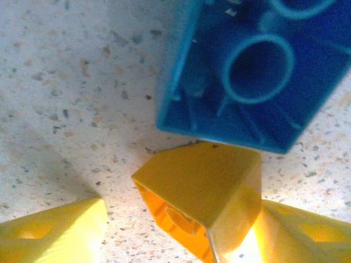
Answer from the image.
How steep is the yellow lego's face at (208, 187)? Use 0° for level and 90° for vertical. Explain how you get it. Normal (right, down, forward): [-0.19, -0.70, -0.69]
Up: [0.09, 0.58, -0.81]
Result: 82°
